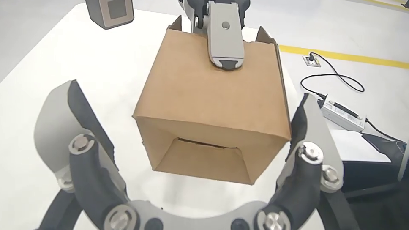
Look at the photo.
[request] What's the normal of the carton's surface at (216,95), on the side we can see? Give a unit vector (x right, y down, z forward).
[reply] (0.07, -0.49, -0.87)
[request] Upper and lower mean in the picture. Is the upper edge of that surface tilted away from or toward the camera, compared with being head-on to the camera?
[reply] Away.
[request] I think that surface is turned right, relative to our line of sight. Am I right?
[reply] Yes.
